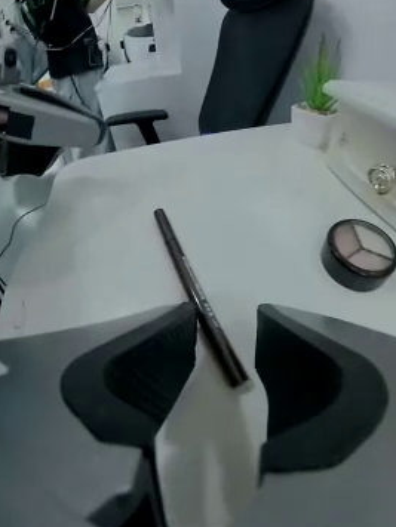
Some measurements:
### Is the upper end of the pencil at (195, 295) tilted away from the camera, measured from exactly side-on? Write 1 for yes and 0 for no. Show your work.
Ends: upper (158, 209); lower (242, 385)
Axis, lower to upper (right, down, forward): [-0.38, -0.75, 0.55]
Result: 1

